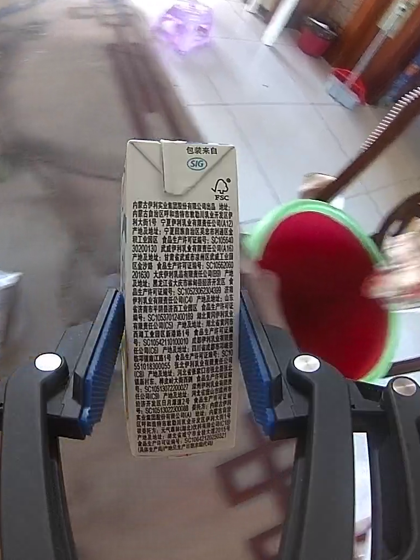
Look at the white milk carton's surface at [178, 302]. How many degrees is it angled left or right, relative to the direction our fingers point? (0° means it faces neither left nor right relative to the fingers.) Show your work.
Normal (right, down, forward): (0.27, 0.08, -0.96)
Fingers: (-0.10, -0.44, 0.89)
Result: right by 10°
